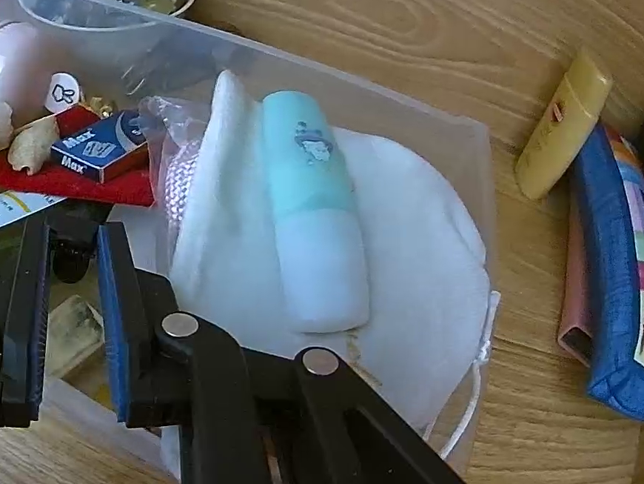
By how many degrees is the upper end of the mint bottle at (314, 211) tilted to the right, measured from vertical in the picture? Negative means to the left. -9
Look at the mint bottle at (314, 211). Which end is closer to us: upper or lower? Lower
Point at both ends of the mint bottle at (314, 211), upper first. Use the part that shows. (288, 88) and (328, 335)
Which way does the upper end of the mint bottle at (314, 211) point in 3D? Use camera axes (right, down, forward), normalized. (-0.16, -0.91, 0.38)
